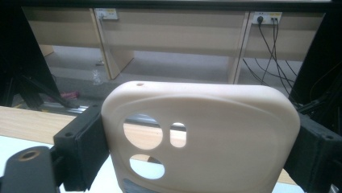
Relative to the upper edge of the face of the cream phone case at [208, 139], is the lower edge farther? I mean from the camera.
yes

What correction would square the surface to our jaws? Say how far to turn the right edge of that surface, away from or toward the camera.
turn it 10° away from the camera

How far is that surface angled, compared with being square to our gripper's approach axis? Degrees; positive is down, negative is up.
4

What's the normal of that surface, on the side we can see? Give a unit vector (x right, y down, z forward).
x=-0.17, y=0.36, z=-0.92

